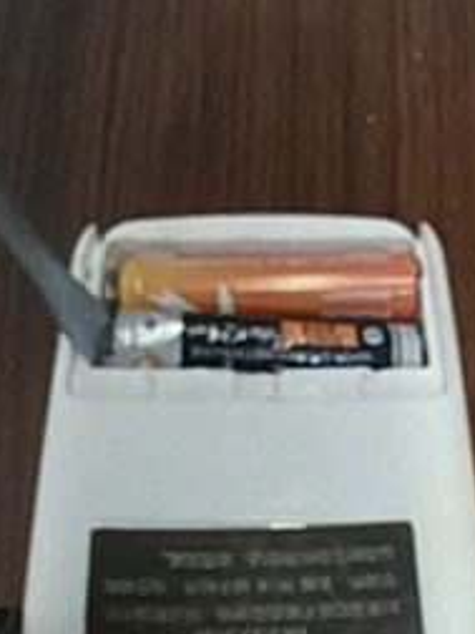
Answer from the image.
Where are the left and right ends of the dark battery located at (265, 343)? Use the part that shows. (107, 336) and (423, 348)
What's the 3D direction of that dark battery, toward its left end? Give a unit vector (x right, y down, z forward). (-1.00, -0.04, 0.05)
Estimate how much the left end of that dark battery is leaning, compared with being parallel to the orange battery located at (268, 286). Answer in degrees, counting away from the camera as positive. -2
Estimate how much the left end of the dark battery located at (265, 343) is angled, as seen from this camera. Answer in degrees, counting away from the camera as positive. 1
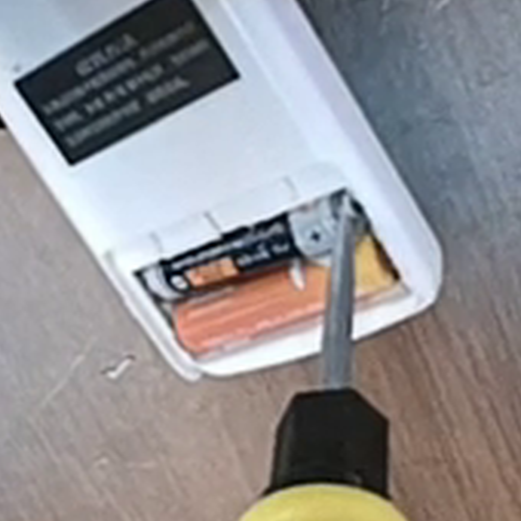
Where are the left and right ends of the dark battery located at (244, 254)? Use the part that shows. (145, 288) and (343, 219)
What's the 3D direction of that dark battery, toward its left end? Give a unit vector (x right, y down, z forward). (-0.85, 0.29, 0.45)
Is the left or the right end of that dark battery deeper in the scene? Left
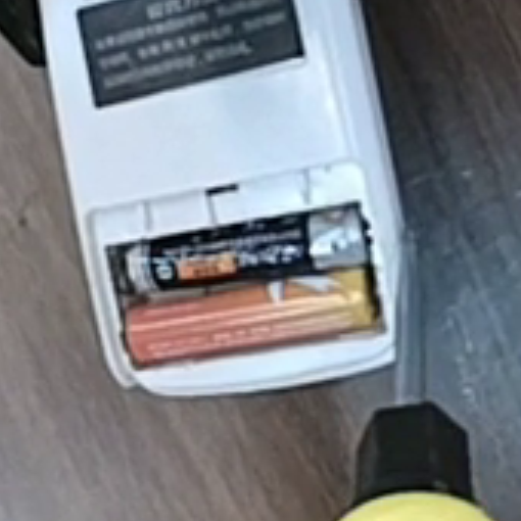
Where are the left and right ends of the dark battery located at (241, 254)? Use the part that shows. (115, 274) and (367, 233)
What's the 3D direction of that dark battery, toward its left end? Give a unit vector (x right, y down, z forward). (-0.96, 0.16, 0.24)
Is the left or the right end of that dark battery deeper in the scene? Left
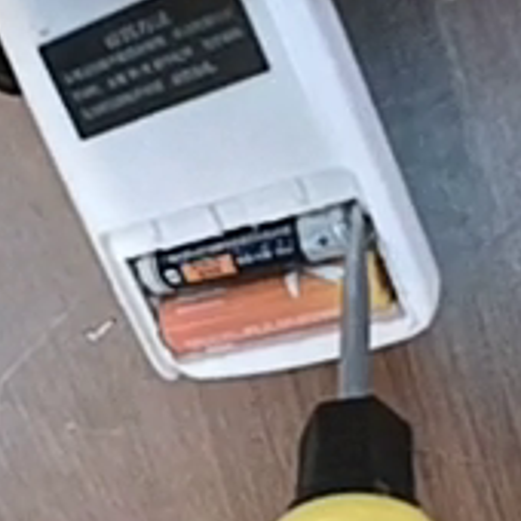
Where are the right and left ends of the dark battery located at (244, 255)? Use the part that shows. (353, 231) and (135, 277)
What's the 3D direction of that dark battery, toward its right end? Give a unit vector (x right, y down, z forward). (0.90, -0.19, -0.39)
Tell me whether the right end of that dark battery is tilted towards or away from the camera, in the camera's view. Towards
